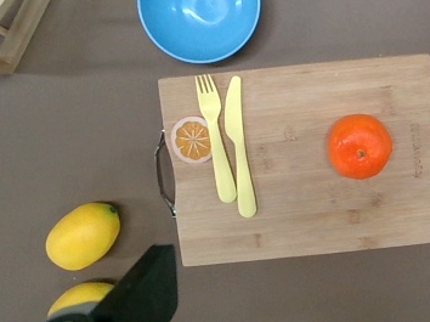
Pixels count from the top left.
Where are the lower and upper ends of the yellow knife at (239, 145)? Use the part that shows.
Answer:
(249, 217) and (229, 76)
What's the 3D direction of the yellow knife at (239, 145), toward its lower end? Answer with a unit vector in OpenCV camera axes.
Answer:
x=0.16, y=0.96, z=0.21
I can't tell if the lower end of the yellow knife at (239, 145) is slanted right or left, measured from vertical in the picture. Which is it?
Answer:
Right.
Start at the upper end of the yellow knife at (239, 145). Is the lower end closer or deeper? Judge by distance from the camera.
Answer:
Deeper.
